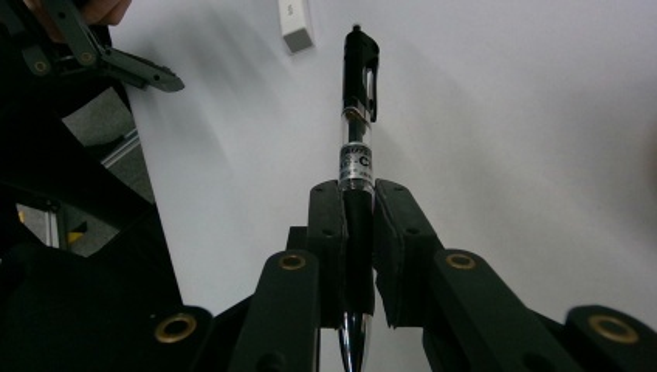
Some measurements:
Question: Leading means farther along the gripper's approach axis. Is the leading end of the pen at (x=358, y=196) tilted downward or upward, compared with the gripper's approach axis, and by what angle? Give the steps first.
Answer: Ends: upper (x=359, y=25); lower (x=356, y=371)
Axis, lower to upper (right, down, forward): [0.05, -0.89, 0.46]
Fingers: [-0.01, -0.31, 0.95]
Result: 45 degrees up

